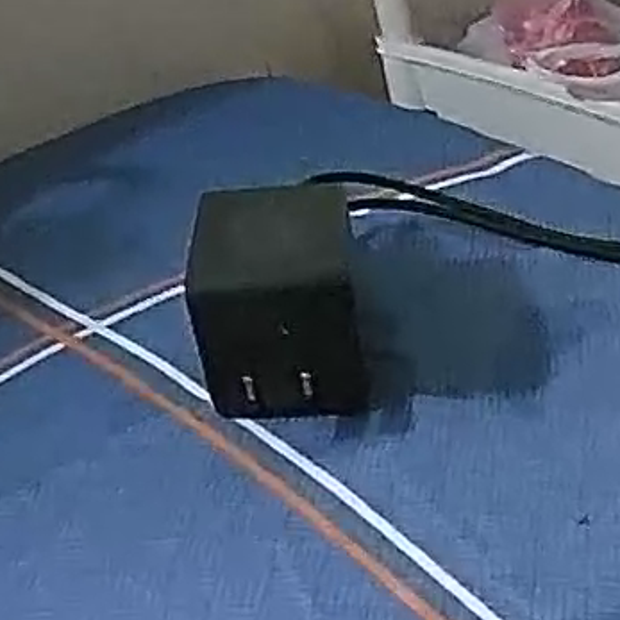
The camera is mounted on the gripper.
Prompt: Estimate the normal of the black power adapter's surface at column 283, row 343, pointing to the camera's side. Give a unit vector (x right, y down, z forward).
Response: [0.02, 0.43, -0.90]

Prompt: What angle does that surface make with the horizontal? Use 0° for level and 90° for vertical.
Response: 86°

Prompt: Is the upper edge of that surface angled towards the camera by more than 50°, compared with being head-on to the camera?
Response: No

